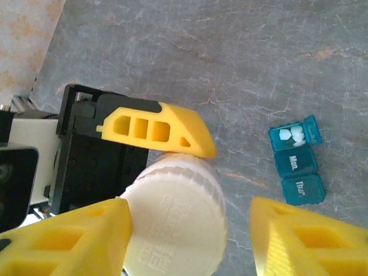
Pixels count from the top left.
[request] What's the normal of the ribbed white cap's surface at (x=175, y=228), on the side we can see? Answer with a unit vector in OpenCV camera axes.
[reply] (-0.07, 0.05, -1.00)
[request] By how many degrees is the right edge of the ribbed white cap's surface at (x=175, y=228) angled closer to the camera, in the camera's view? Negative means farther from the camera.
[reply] 6
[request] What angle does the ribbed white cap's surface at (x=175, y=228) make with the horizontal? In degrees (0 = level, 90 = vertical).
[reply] 30 deg.
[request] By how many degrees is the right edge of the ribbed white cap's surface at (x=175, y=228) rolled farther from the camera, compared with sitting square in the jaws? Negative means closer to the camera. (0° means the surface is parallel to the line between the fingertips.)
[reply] -3
